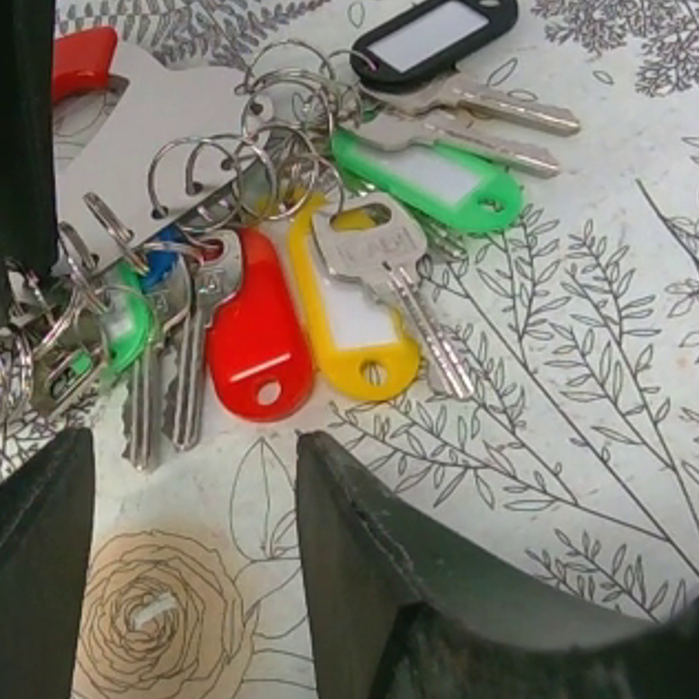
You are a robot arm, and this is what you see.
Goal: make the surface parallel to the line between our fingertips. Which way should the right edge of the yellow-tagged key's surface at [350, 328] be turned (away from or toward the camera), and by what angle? turn it 2 deg toward the camera
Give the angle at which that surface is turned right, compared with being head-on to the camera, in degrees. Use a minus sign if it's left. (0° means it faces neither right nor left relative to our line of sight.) 12
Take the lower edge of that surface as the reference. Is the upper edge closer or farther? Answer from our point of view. farther
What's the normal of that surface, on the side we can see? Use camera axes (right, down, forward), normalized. [0.18, -0.50, -0.85]
